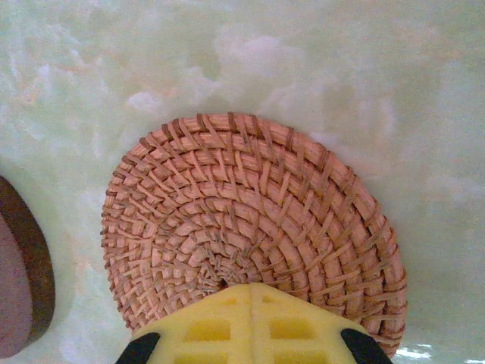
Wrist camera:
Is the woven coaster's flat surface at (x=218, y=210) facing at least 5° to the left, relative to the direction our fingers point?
yes
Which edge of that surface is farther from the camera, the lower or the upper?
the lower edge
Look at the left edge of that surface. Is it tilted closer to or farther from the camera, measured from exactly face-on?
farther from the camera
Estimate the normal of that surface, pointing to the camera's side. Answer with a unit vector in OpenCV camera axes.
[-0.37, 0.19, -0.91]
